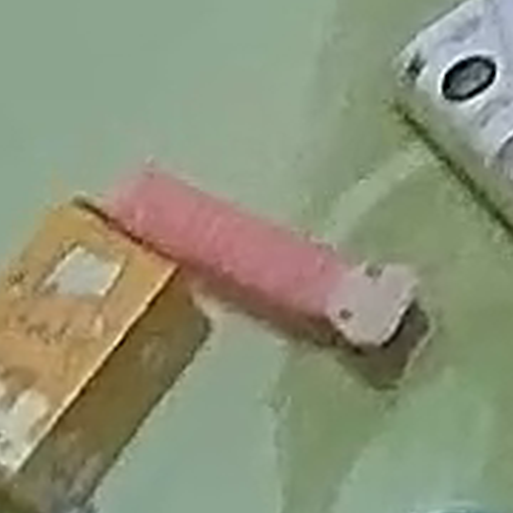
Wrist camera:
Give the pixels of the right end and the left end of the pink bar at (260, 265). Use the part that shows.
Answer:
(415, 340) and (107, 188)
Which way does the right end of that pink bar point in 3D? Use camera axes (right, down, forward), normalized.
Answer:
x=0.80, y=0.39, z=-0.46
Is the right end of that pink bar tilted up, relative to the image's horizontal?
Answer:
no
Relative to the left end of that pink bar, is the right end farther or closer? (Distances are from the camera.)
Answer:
closer
